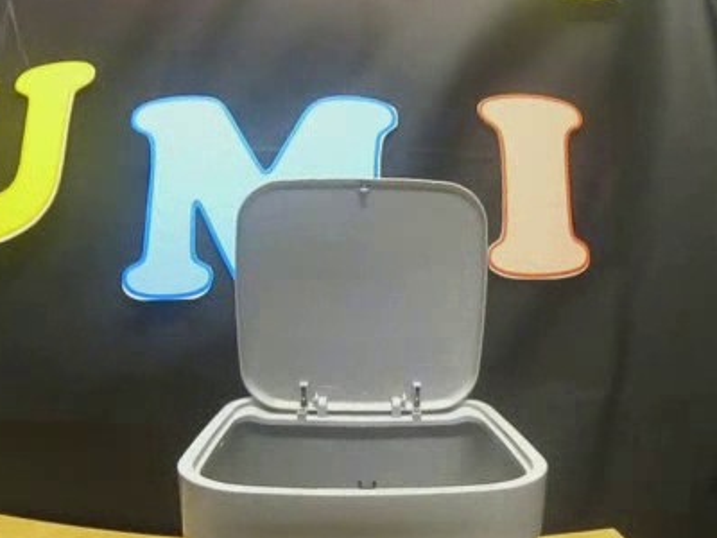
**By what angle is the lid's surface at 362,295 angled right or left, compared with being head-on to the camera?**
5° right

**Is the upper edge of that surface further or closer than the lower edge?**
closer

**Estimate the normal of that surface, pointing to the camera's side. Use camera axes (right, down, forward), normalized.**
x=0.08, y=0.11, z=-0.99

